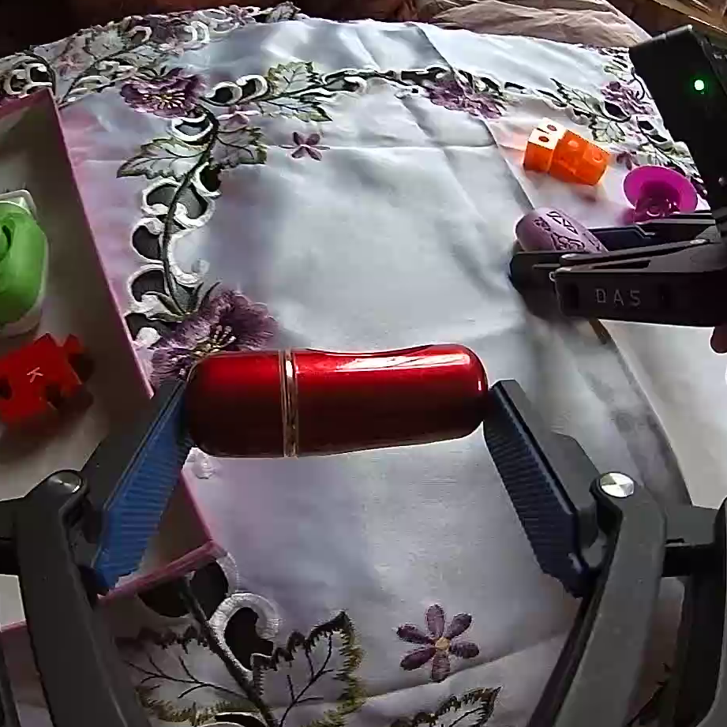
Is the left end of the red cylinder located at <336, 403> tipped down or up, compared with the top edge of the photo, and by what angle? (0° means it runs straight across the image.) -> 3 degrees down
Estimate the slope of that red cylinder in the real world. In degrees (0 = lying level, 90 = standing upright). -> 1 degree
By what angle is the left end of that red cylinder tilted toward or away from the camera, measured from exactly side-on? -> 7 degrees toward the camera
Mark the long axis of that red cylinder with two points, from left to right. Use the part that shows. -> <184, 406> and <487, 389>
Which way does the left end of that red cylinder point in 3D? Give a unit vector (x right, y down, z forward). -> (-0.98, 0.05, -0.17)
